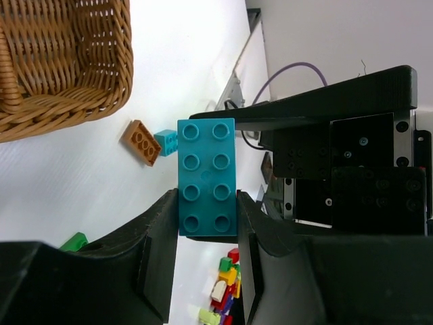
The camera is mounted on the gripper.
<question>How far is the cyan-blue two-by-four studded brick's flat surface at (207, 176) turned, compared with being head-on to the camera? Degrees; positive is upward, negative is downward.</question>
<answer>0</answer>
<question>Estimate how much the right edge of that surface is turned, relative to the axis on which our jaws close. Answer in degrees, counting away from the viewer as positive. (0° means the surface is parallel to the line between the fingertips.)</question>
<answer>-1</answer>
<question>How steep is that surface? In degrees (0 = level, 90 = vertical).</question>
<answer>68°</answer>
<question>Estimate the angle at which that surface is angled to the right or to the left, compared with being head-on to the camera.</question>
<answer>4° left</answer>
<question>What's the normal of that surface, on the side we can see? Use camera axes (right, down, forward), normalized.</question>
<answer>x=-0.03, y=-0.06, z=-1.00</answer>
